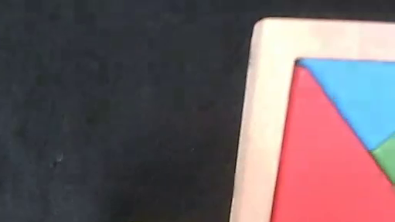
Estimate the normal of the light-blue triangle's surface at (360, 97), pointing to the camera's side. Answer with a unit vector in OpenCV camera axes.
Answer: (0.06, 0.16, -0.99)
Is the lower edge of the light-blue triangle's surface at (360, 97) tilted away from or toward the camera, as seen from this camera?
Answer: Away from the camera
